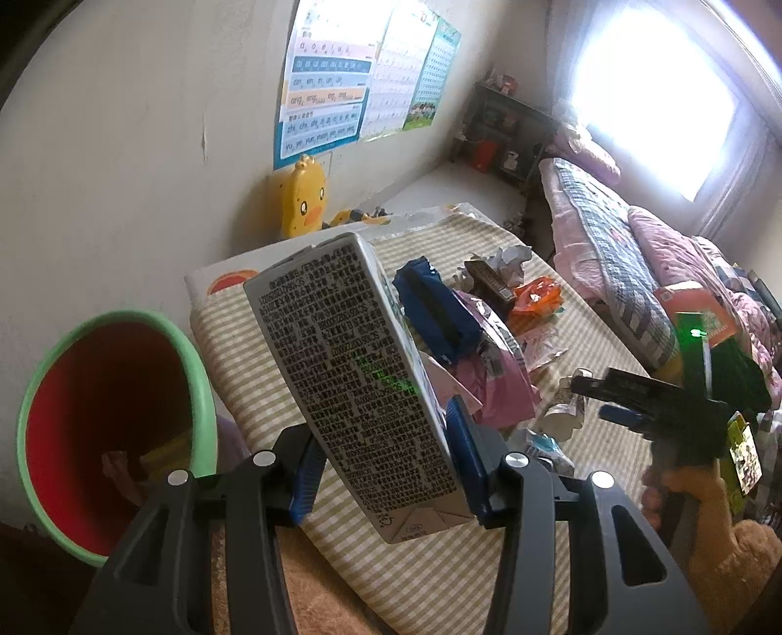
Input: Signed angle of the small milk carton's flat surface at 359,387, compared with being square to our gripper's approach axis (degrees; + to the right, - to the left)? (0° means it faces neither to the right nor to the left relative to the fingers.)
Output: -2
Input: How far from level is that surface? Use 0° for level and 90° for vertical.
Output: 51°
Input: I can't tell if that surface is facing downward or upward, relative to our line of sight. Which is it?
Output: Downward
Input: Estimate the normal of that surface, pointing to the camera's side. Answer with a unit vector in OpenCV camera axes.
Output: x=-0.03, y=0.15, z=-0.99
